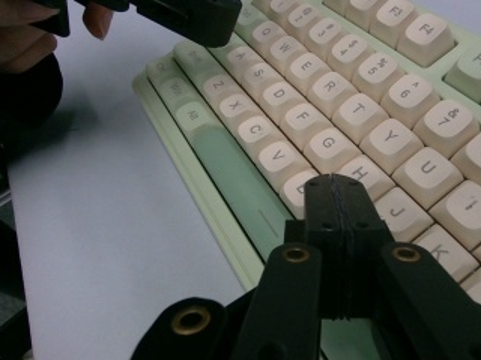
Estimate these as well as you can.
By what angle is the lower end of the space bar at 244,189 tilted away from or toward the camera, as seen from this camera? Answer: Toward by 39°
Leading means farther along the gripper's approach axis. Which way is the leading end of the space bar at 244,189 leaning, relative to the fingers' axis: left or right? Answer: Left
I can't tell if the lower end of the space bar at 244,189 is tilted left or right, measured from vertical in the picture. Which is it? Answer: Right
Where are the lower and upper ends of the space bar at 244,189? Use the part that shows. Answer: 282,246 and 204,129
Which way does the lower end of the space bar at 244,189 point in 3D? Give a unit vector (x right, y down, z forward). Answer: x=0.44, y=0.65, z=-0.62
